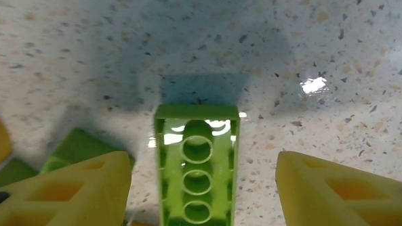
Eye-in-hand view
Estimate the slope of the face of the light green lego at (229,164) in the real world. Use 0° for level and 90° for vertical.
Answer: 0°
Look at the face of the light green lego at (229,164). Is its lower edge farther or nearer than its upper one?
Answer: farther
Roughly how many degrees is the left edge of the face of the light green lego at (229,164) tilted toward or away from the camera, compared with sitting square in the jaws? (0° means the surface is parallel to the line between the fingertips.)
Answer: away by 2°
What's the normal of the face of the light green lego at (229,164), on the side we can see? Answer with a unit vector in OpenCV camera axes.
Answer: x=-0.03, y=0.48, z=-0.88
